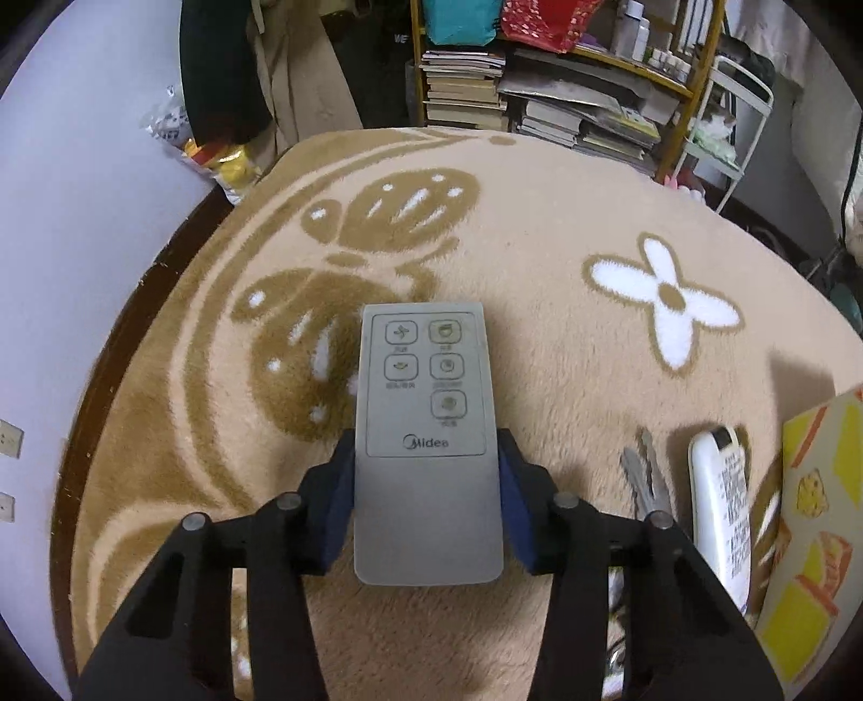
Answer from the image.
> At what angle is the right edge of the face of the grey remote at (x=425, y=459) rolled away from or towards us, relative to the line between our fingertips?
3 degrees towards us
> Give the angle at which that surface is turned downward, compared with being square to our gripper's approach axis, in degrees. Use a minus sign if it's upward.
-40
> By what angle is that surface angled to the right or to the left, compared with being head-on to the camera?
2 degrees to the left
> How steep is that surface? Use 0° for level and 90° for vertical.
5 degrees
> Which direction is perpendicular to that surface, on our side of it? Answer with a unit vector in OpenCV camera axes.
(-0.03, -0.42, -0.91)
